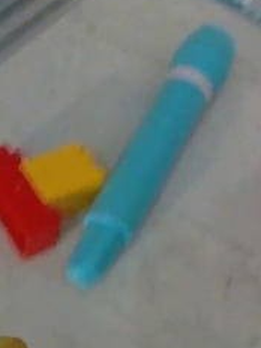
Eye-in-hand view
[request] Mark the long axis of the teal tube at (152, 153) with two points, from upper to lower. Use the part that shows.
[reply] (222, 29) and (79, 286)
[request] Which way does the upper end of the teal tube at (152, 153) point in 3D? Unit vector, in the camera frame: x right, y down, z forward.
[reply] [0.41, -0.76, 0.51]
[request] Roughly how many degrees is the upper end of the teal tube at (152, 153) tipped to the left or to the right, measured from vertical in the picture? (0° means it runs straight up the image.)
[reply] to the right by 29°
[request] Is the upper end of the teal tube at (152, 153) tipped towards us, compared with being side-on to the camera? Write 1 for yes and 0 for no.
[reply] 0
